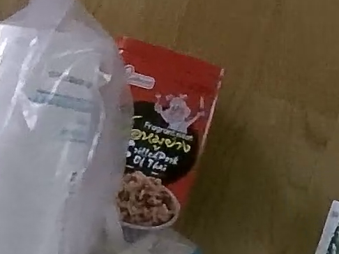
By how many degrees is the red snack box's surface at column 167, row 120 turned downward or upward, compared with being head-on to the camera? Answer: 0°
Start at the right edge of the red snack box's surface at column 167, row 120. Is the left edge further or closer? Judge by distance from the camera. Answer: Closer
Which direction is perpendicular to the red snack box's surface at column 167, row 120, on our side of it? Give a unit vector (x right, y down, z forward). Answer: (0.22, 0.01, -0.97)
